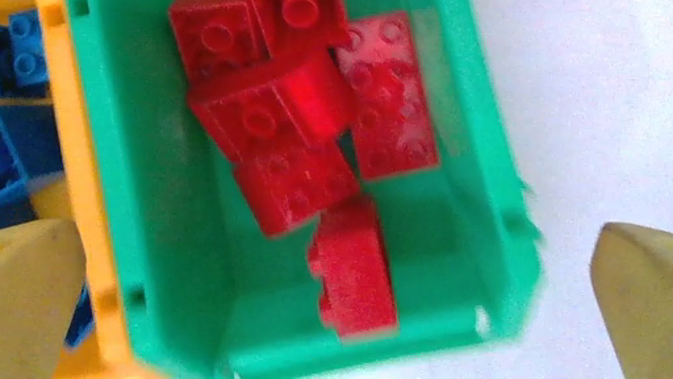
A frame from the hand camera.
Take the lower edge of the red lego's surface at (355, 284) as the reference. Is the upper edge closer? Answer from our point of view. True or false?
true
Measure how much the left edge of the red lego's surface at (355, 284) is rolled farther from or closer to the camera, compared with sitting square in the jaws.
3° farther
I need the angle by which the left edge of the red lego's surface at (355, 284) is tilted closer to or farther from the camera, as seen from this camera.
0°
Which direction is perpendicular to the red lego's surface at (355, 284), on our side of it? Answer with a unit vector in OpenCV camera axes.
(-0.04, 0.14, -0.99)
